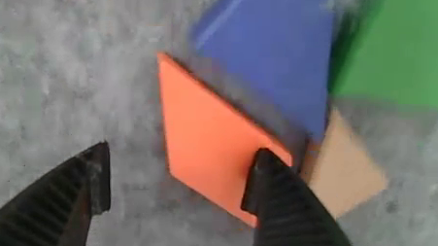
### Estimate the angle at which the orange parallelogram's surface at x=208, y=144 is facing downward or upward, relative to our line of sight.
Down by 33 deg.

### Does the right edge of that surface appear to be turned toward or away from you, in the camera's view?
Away.

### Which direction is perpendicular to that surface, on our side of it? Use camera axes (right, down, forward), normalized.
x=0.22, y=0.49, z=-0.84

